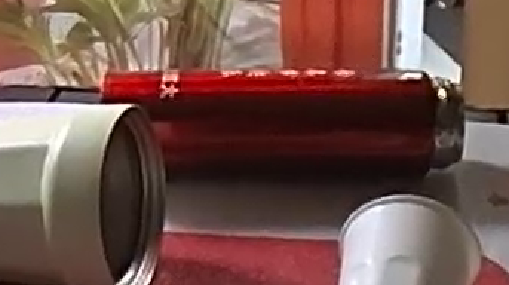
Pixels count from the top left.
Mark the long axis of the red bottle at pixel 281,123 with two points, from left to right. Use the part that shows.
100,119 and 463,131
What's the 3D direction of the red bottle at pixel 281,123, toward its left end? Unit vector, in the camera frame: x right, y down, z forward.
x=-1.00, y=-0.03, z=0.02
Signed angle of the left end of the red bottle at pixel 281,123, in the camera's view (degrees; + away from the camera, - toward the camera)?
0
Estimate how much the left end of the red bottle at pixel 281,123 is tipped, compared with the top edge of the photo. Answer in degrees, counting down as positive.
-2
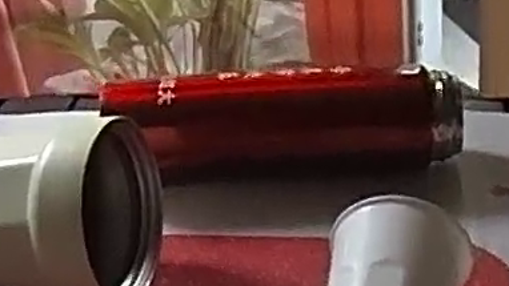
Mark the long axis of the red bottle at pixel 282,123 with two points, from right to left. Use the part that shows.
463,117 and 102,136
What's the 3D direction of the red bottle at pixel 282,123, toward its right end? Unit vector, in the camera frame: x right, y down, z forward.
x=0.99, y=-0.05, z=-0.10
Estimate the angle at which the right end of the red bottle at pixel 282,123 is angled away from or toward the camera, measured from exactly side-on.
Toward by 4°.
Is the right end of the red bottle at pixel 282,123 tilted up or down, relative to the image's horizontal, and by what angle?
Up by 3°.
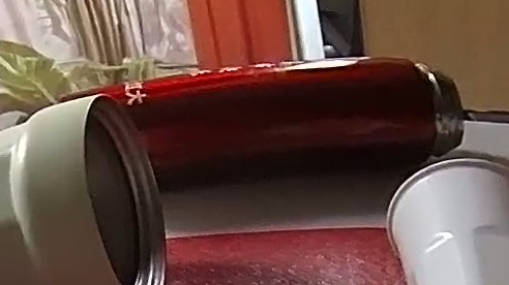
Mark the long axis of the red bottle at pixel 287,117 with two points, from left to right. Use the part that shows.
113,143 and 462,110
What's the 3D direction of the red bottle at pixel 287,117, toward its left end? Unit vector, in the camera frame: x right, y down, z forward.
x=-0.98, y=0.16, z=-0.10
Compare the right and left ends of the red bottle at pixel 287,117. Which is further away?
Right.
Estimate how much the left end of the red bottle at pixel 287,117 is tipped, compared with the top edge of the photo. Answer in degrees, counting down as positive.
5
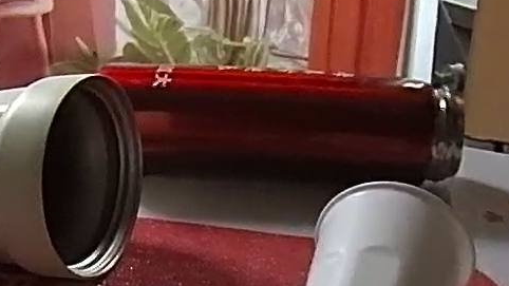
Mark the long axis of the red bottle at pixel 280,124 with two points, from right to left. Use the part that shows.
462,145 and 97,113
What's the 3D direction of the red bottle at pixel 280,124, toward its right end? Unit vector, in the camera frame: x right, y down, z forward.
x=0.99, y=0.09, z=-0.09
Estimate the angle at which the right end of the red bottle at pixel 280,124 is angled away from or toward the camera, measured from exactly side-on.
Toward by 4°.
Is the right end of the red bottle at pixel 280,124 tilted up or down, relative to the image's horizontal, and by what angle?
Down by 5°.
